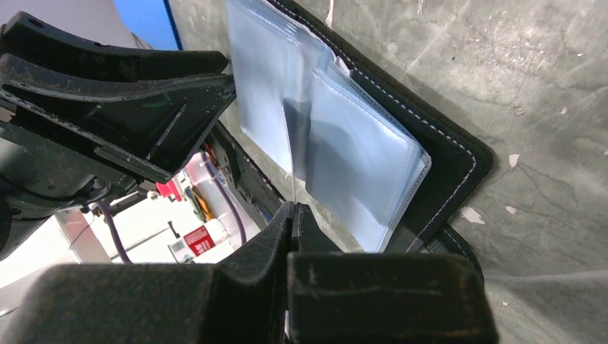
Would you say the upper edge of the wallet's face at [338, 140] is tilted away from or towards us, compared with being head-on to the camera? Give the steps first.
Normal (right, down, forward): x=-0.79, y=0.47, z=-0.39
Result: towards
